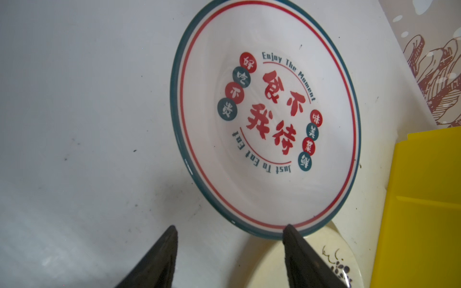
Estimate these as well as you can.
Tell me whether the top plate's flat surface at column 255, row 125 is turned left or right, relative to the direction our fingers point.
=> right
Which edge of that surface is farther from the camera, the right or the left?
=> the right edge
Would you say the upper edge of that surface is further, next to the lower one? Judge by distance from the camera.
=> yes
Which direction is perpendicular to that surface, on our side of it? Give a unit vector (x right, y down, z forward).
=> [0.40, -0.10, -0.91]
